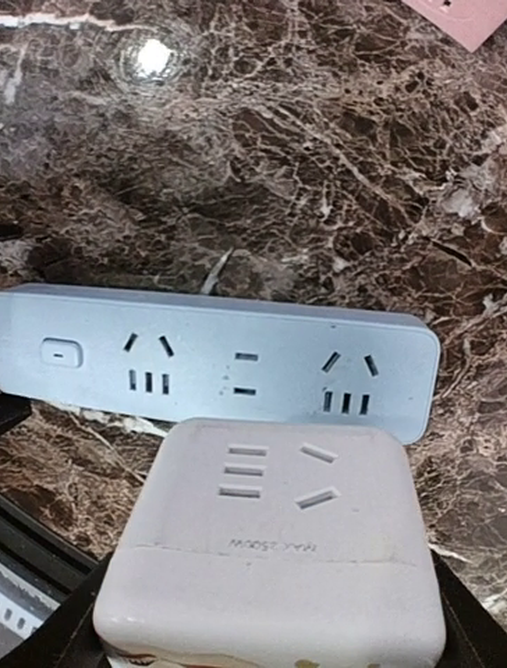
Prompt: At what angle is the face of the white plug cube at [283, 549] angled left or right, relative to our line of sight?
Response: Right by 6 deg.

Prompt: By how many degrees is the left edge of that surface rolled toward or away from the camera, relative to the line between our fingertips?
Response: Toward by 4 deg.

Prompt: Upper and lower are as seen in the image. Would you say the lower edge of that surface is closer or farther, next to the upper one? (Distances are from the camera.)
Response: Closer.

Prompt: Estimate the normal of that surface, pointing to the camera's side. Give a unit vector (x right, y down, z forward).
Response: x=0.05, y=-0.90, z=-0.43

